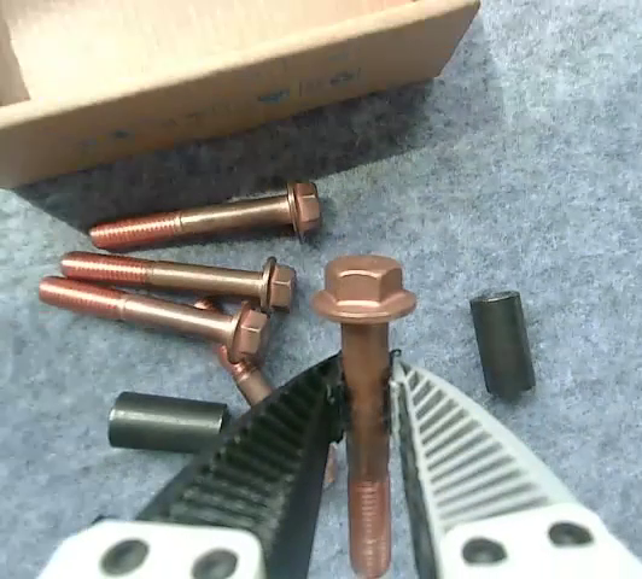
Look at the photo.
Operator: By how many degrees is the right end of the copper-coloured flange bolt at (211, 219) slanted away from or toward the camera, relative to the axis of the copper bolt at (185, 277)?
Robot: 4 deg away from the camera.
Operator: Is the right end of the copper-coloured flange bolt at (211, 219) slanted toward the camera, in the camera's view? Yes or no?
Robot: Yes.
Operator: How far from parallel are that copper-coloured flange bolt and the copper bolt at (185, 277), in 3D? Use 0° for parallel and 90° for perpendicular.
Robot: 15 deg.
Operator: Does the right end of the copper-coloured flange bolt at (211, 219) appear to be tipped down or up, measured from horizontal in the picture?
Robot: Up.
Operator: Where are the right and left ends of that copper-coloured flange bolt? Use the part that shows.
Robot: (319, 203) and (90, 238)
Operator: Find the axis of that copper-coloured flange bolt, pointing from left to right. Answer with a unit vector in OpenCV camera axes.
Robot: x=0.98, y=-0.15, z=-0.13
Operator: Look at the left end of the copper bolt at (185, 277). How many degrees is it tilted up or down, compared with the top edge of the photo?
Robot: 7 deg up.
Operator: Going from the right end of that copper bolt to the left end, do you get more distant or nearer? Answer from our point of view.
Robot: More distant.
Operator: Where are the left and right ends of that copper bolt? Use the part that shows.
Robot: (61, 262) and (294, 290)
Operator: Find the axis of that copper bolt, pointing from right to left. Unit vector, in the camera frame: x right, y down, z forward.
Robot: x=-0.98, y=-0.12, z=0.16
